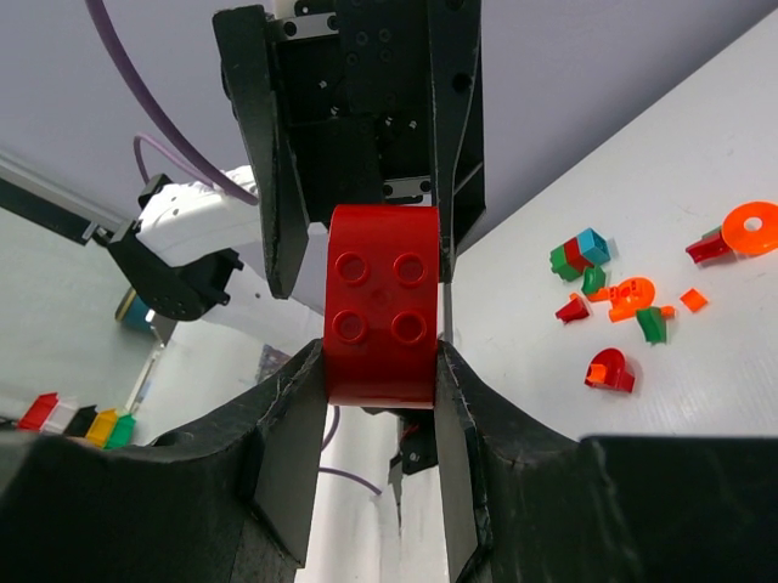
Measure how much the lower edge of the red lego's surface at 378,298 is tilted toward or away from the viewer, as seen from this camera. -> Toward by 8 degrees.
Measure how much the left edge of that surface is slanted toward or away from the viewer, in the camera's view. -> Away by 4 degrees.
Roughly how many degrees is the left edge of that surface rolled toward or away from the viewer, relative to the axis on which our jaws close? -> 0 degrees.
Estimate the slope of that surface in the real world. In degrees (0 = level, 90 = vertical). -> 60 degrees.
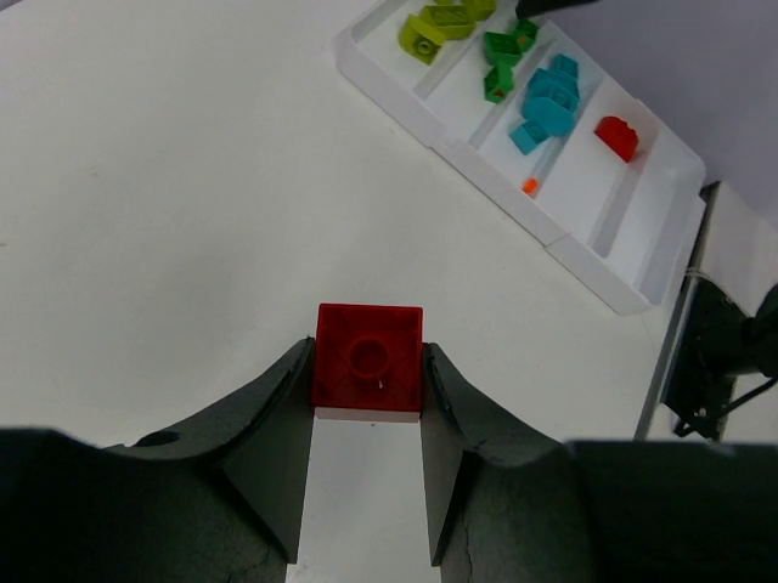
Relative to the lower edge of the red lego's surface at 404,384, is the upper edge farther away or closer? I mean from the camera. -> Farther away.
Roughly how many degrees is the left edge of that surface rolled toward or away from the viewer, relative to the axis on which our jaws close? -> Away by 1 degree.
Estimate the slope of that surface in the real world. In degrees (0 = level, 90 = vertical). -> 23 degrees.
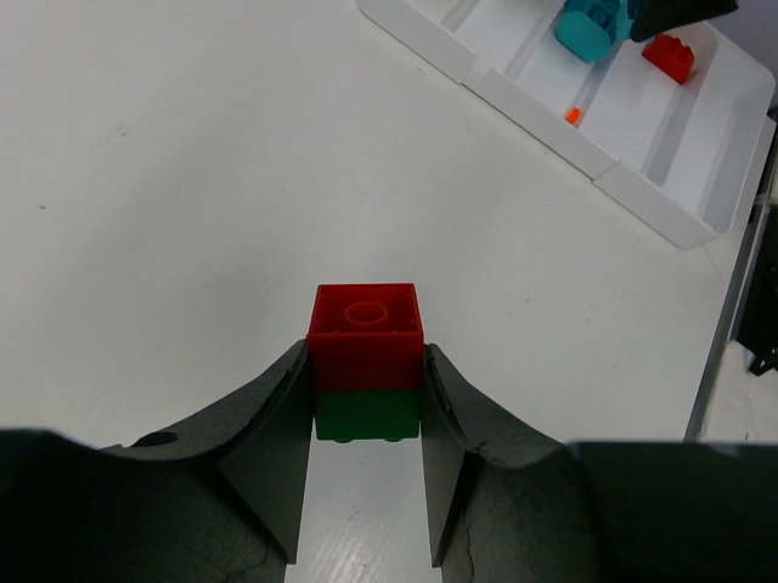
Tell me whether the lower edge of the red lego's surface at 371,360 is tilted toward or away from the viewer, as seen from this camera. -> Away.
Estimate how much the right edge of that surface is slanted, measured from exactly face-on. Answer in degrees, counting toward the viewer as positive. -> 0
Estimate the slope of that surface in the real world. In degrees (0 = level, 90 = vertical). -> 45 degrees.
